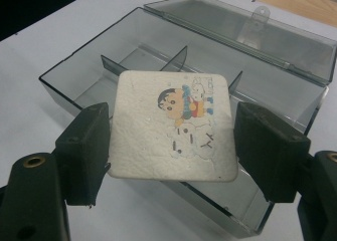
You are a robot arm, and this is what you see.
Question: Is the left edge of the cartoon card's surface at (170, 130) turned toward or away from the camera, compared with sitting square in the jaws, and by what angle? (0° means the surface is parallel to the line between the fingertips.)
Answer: away from the camera by 1°

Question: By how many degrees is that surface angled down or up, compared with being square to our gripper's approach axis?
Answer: up by 41°

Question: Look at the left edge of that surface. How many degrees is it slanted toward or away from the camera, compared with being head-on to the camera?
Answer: toward the camera by 3°

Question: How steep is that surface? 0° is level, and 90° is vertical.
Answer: 10°

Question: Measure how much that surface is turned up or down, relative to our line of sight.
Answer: up by 20°

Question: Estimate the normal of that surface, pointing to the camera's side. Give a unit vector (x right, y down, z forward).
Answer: x=0.04, y=-0.39, z=-0.92

